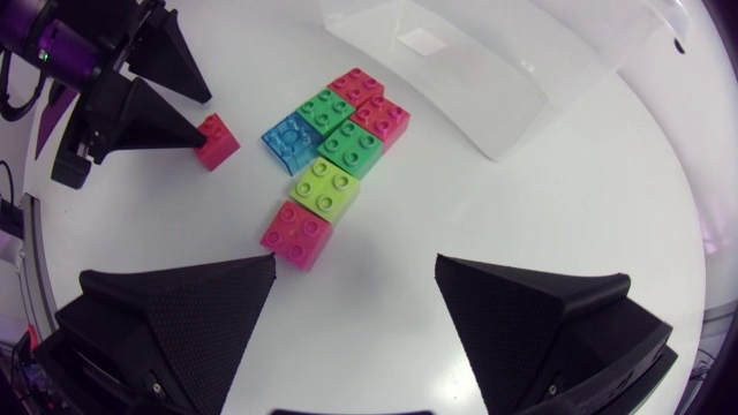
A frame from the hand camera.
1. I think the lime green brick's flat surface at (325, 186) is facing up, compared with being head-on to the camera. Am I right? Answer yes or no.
yes
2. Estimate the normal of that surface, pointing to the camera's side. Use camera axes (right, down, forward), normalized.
x=0.04, y=-0.31, z=-0.95
